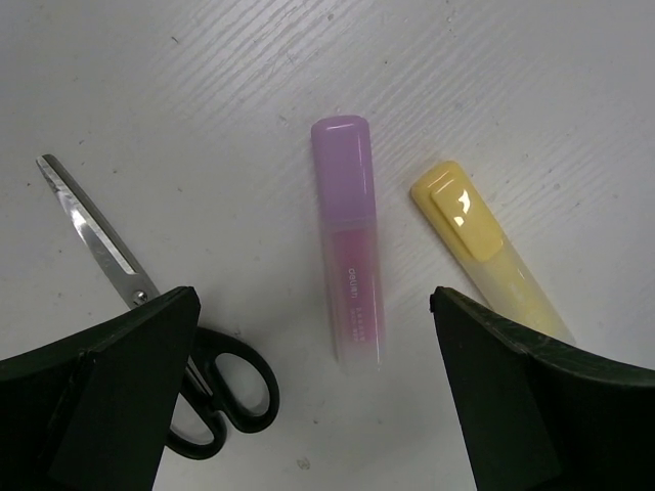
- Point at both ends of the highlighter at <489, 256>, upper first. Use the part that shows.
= <426, 173> and <558, 350>
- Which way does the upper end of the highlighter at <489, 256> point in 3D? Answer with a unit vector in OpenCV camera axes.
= (-0.65, -0.71, -0.29)
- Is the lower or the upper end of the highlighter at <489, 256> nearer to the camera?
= The upper end.
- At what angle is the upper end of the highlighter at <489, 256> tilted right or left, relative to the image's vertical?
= 37 degrees left.
